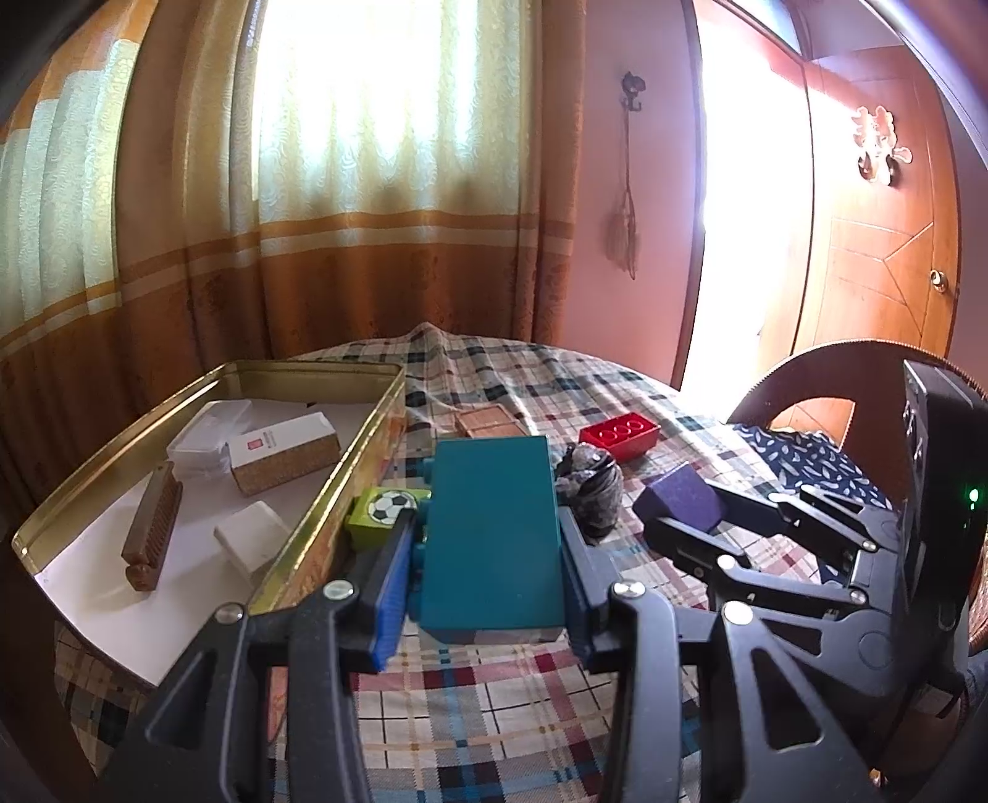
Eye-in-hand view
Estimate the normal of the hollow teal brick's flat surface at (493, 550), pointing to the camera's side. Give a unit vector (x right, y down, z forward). [-0.04, -0.69, -0.73]
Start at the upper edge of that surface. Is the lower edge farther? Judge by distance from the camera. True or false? false
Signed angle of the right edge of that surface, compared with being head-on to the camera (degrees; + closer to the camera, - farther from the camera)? 3
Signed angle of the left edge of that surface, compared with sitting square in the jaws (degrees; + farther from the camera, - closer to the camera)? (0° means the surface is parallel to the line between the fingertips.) 5
